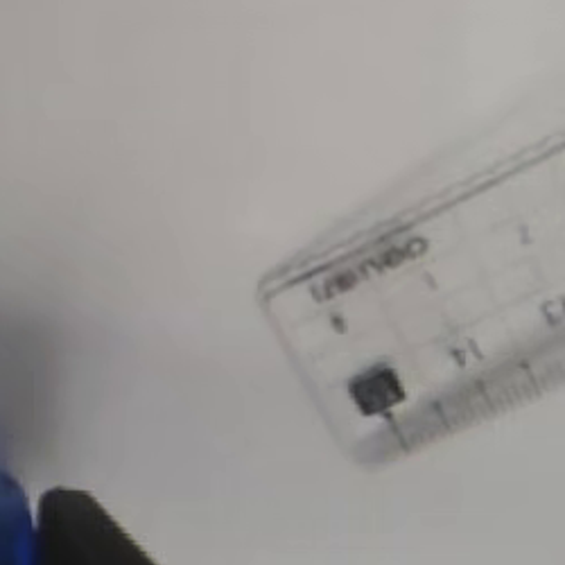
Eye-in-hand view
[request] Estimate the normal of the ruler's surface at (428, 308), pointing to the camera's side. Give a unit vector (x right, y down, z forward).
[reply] x=0.36, y=0.44, z=-0.82
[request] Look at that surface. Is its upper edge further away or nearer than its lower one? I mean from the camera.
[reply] nearer
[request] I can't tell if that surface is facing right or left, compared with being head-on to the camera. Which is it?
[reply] right
